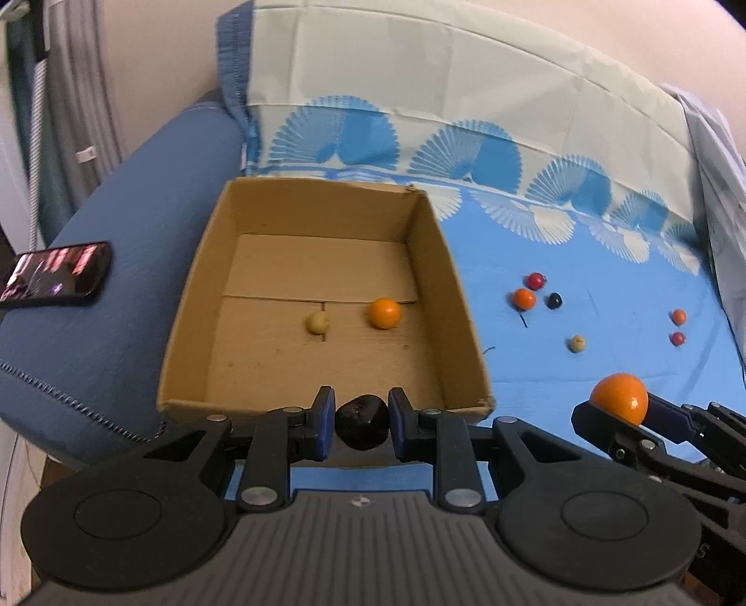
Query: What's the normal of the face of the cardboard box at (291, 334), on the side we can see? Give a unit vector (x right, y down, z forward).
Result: (0.16, -0.64, -0.75)
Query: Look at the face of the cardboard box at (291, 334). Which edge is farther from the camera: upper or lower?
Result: The upper edge
